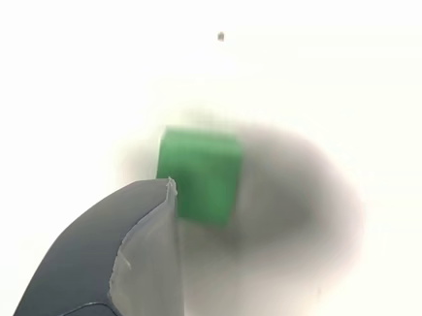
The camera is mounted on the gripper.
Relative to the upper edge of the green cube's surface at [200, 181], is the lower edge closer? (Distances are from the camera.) No
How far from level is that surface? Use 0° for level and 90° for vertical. 2°
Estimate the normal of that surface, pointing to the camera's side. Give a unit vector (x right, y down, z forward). [0.02, 0.22, -0.98]
